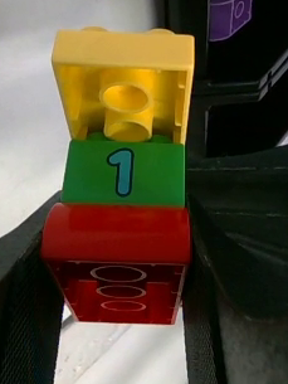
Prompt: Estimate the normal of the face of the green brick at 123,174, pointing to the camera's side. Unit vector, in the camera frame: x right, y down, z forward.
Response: (0.02, -0.50, -0.86)

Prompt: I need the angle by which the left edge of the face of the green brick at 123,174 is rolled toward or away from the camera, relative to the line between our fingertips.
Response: toward by 1°

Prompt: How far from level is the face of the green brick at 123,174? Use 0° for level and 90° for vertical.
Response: 81°

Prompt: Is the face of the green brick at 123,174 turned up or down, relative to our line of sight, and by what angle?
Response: up by 32°

